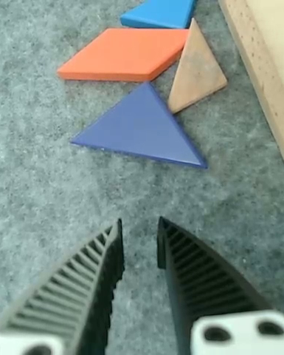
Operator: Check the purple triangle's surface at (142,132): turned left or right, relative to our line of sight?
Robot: Left
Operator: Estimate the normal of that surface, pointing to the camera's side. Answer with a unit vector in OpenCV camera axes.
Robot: [-0.26, -0.02, -0.96]
